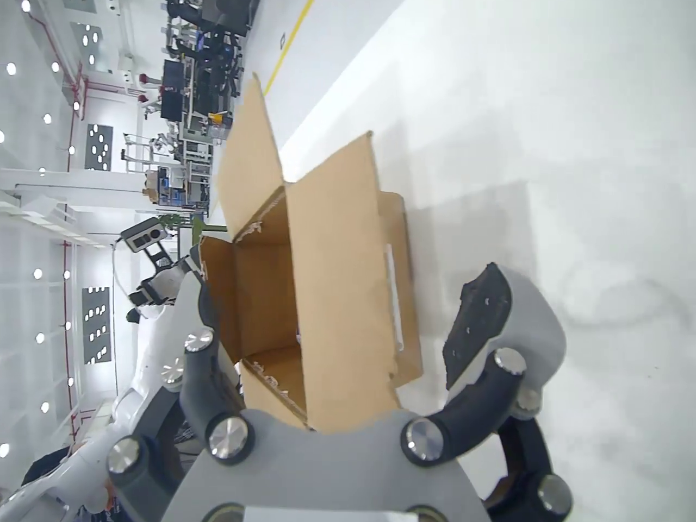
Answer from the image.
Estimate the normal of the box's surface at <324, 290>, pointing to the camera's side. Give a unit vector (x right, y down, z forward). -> [-0.80, 0.10, -0.60]
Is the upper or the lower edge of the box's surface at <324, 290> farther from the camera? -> The lower edge.
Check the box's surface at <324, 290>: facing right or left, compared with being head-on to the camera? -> Left.
